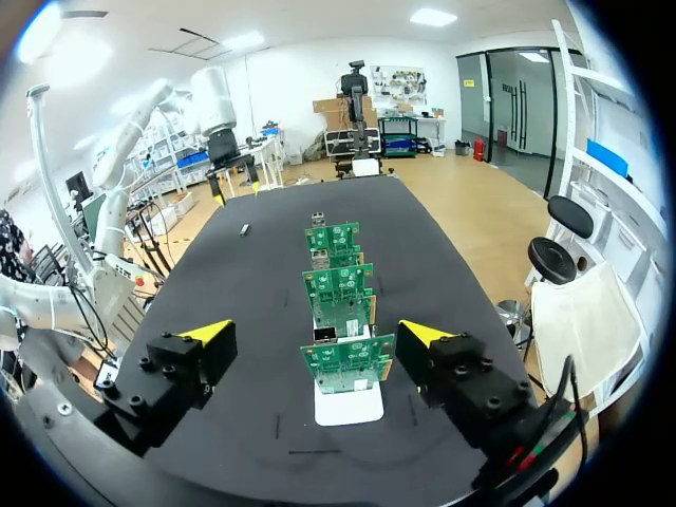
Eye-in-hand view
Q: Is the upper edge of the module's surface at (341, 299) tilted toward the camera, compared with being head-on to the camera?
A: yes
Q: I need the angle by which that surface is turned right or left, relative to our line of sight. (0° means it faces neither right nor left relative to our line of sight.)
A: 8 degrees right
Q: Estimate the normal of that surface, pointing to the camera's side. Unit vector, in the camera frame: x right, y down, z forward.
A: x=0.08, y=0.60, z=-0.79
